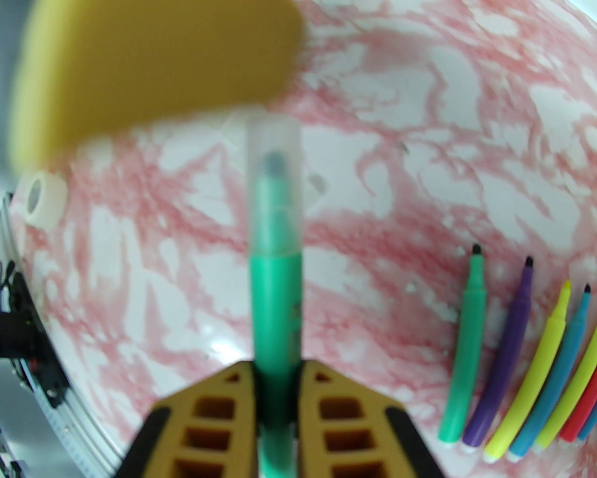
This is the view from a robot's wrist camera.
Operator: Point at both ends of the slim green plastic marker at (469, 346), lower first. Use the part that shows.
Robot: (447, 444) and (475, 244)
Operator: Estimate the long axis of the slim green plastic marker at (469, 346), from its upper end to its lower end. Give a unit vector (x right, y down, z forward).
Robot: x=-0.08, y=0.99, z=-0.15
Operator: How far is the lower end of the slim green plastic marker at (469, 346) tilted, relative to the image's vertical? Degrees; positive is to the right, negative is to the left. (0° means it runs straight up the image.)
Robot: -8
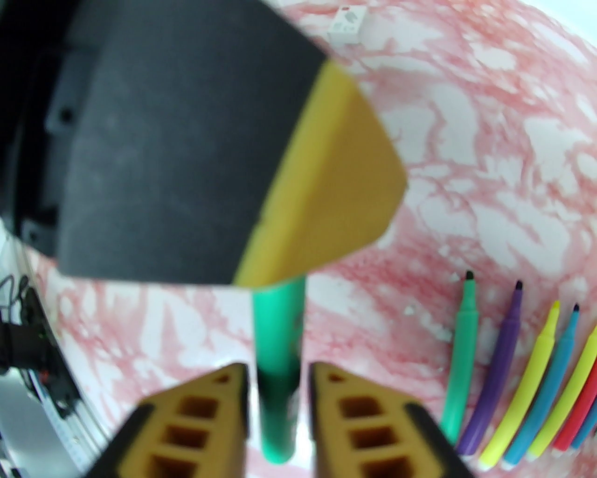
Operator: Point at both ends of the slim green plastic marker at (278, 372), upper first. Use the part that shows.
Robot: (279, 276) and (278, 463)
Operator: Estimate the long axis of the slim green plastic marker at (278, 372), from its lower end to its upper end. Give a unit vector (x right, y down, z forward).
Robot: x=0.02, y=-0.95, z=-0.30
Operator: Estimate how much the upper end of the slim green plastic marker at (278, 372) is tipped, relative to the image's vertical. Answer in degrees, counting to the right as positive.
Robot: 0
